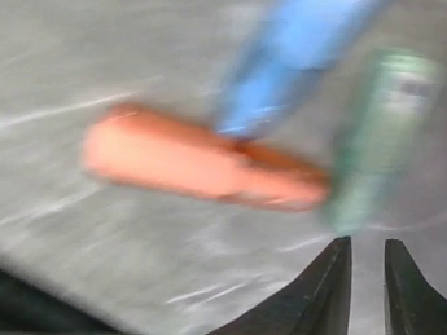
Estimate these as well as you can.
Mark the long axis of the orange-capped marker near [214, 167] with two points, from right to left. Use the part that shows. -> [327, 193] and [85, 136]
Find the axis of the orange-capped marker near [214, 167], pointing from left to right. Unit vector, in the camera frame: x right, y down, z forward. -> x=0.94, y=0.23, z=0.26
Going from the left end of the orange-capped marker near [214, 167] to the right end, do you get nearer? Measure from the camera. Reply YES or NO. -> NO
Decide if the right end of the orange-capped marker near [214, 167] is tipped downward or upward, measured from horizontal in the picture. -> Downward.
